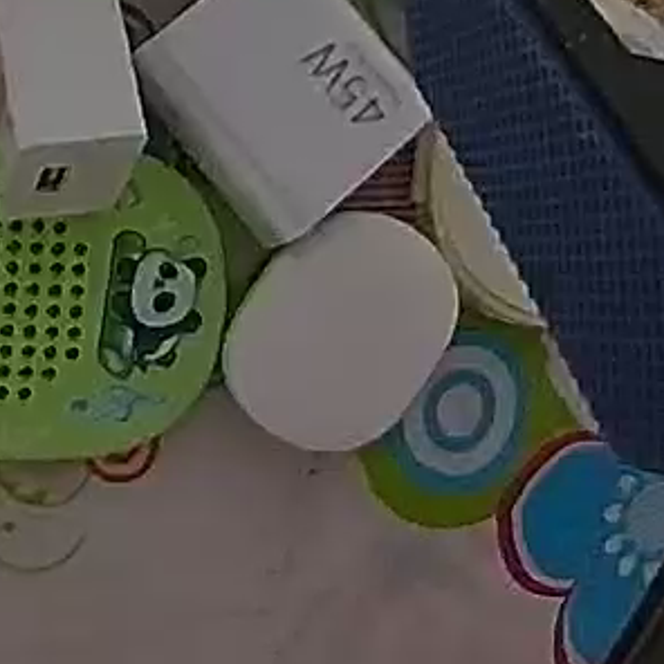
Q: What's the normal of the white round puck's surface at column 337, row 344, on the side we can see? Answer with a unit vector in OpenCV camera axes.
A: [0.32, 0.04, -0.95]
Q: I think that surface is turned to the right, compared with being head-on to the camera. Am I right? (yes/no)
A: yes
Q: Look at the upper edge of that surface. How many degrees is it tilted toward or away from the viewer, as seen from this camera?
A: toward by 3°
